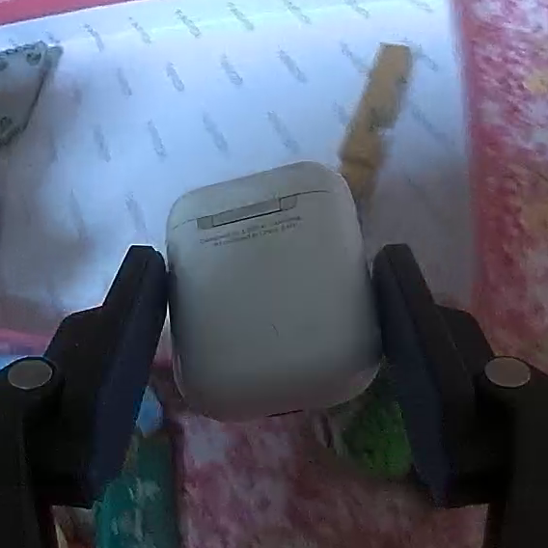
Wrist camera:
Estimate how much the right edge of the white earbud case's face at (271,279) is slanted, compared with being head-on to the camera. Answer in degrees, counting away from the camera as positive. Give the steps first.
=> Normal (right, down, forward): x=-0.16, y=-0.28, z=-0.95
Result: -10
